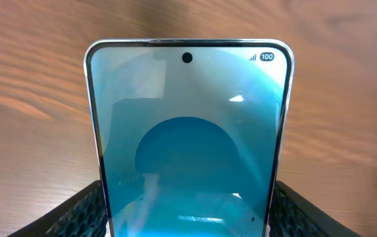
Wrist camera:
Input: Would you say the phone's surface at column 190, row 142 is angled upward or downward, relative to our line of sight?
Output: Downward.
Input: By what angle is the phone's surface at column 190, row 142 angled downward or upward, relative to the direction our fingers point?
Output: Upward by 8°.
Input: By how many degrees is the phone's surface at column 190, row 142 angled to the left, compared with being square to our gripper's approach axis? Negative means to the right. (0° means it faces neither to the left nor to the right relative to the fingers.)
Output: 2
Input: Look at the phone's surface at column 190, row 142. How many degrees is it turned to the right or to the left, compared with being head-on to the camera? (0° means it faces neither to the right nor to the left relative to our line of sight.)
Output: To the left by 1°.
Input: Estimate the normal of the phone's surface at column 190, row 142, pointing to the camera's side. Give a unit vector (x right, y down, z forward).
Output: [-0.03, 0.31, -0.95]
